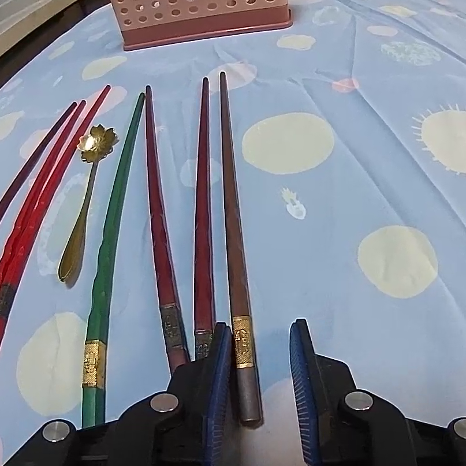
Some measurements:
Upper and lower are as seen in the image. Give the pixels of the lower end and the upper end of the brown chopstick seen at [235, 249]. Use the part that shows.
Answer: [252, 426] and [223, 72]
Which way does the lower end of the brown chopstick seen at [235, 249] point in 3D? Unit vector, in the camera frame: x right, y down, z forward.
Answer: (0.06, 0.77, -0.63)
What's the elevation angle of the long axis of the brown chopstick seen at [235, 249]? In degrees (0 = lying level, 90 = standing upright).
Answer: 0°.
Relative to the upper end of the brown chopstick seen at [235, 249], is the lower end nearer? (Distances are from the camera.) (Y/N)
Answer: Y
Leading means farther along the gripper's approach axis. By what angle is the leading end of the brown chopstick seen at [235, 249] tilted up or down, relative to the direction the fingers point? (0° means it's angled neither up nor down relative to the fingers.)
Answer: 38° up.
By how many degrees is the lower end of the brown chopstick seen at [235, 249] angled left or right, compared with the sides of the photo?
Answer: 5° right.
